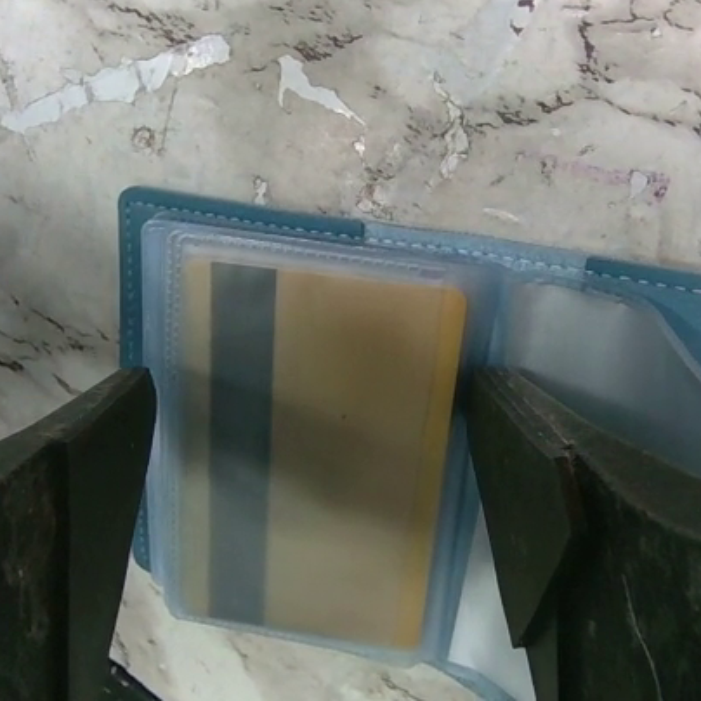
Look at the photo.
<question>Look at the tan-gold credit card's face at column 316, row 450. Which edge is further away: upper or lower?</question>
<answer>lower</answer>
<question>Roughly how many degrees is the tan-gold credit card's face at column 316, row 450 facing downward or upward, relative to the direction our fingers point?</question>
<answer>33 deg up</answer>
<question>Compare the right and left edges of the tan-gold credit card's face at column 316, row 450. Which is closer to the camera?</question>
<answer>right</answer>
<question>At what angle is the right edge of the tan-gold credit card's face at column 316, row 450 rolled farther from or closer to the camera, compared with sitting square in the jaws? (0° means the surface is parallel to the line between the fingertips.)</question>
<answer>10 deg closer</answer>
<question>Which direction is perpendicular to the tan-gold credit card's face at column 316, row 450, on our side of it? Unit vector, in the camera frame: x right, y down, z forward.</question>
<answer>x=-0.16, y=0.37, z=-0.92</answer>
